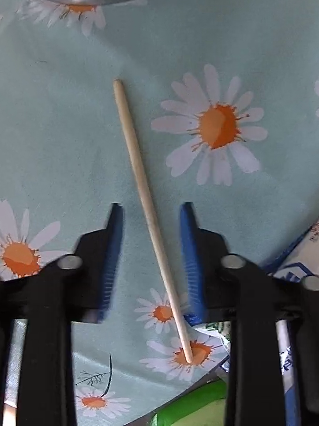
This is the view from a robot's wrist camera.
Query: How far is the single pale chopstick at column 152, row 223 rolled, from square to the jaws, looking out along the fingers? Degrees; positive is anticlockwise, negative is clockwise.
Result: 14
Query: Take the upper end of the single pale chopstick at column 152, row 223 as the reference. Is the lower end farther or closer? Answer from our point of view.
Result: farther
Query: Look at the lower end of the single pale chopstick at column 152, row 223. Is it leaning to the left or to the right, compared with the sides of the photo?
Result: right
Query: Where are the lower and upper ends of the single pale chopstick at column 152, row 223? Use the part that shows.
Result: column 192, row 364 and column 116, row 79
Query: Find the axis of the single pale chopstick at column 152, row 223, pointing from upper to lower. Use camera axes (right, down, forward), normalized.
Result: (0.23, 0.91, 0.36)
